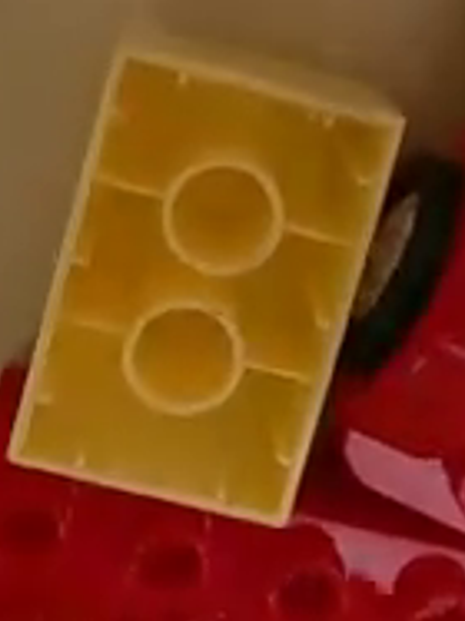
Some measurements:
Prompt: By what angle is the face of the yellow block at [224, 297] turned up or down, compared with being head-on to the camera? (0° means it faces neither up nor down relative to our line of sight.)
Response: down by 17 degrees

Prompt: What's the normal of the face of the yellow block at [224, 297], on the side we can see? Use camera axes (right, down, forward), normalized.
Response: [-0.02, 0.30, -0.95]

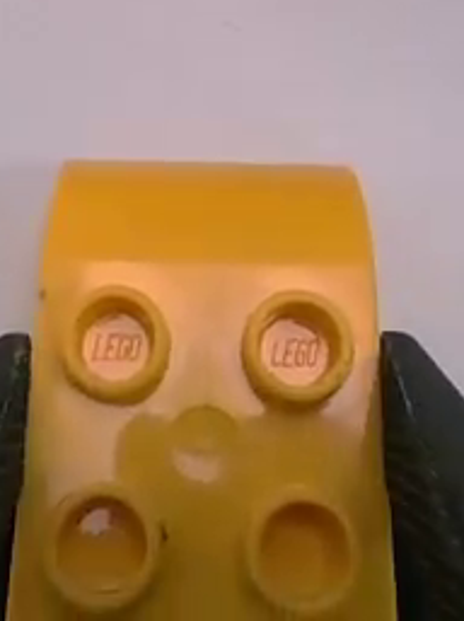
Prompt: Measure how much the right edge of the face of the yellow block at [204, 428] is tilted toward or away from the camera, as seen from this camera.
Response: away by 1 degree

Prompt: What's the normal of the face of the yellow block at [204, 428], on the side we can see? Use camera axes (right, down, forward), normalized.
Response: [0.04, -0.16, -0.99]

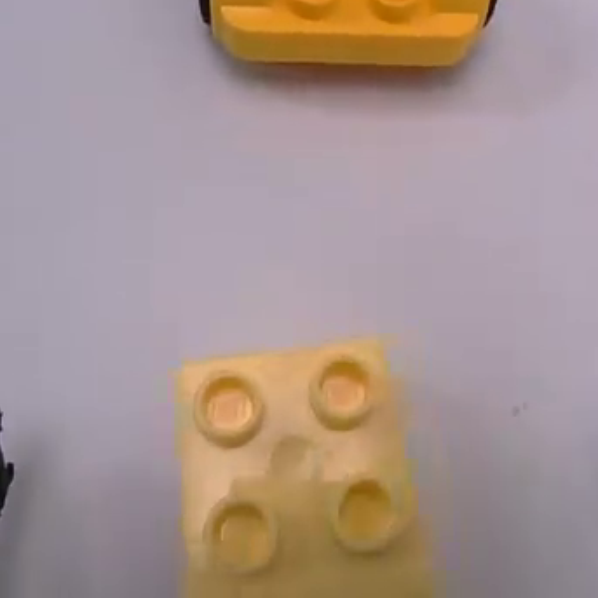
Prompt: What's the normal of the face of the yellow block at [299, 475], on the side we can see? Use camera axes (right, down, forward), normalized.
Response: [0.06, -0.33, -0.94]

